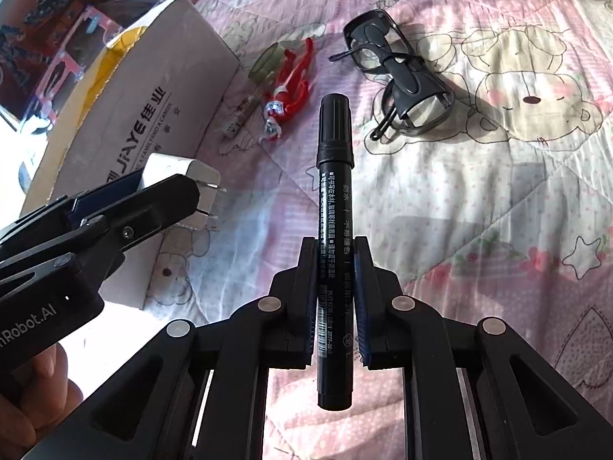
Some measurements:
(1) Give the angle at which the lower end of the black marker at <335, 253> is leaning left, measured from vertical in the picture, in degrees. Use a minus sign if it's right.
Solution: -1
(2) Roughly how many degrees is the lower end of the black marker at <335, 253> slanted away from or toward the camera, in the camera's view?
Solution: Toward by 6 deg.
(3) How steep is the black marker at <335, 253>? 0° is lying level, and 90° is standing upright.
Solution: 8 deg.
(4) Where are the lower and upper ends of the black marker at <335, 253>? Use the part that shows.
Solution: <337, 410> and <333, 93>
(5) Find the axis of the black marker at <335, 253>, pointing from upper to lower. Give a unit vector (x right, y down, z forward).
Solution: [-0.01, 0.99, -0.16]
